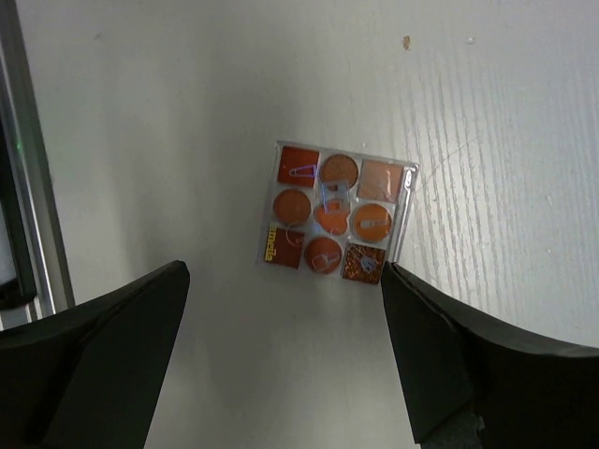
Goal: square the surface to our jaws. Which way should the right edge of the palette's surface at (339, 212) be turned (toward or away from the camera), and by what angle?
Turn it away from the camera by 9 degrees
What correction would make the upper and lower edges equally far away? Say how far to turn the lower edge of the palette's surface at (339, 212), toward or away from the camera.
Turn it toward the camera by 5 degrees
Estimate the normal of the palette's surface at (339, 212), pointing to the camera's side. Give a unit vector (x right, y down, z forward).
x=-0.17, y=0.11, z=-0.98
